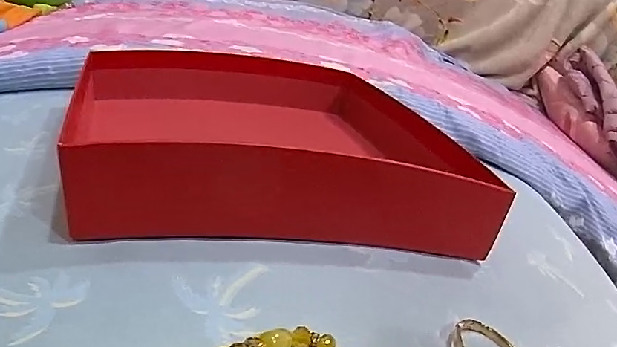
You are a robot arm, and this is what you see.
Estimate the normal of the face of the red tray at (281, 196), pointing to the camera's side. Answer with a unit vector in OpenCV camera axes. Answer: [0.32, 0.46, -0.83]
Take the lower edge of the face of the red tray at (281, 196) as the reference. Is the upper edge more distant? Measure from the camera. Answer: No
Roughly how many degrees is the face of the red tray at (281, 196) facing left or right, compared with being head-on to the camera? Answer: 18° right
